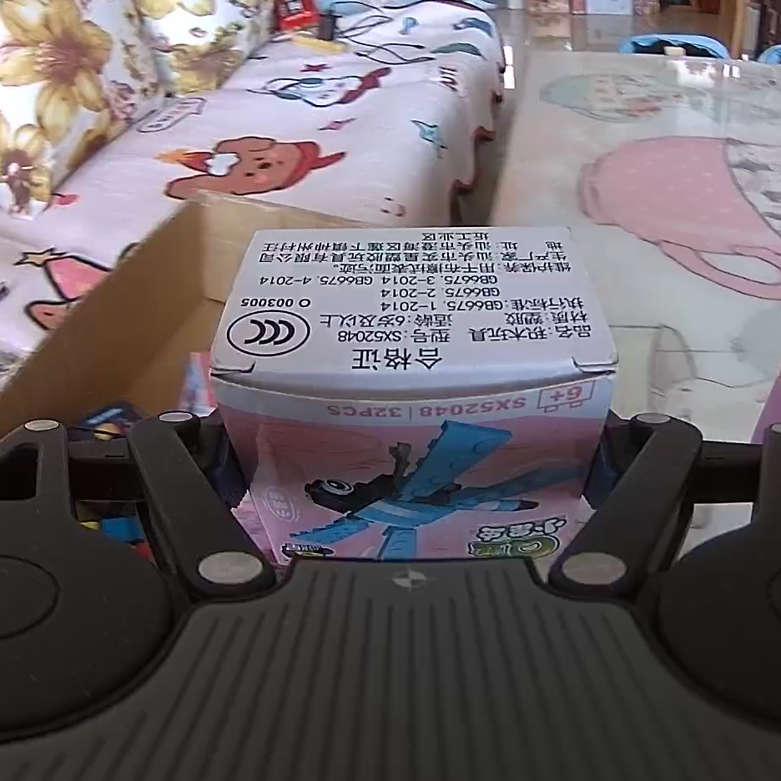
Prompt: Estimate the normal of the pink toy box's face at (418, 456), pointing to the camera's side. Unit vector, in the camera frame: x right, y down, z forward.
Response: (0.02, 0.67, -0.74)

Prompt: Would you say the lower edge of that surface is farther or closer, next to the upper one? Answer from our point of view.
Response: farther

